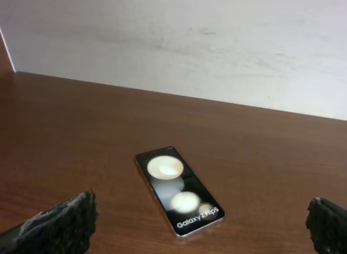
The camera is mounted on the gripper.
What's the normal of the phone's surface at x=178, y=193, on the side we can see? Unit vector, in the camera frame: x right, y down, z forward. x=0.05, y=-0.85, z=-0.52
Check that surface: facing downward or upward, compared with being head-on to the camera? up
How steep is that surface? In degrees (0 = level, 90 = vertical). 1 degree
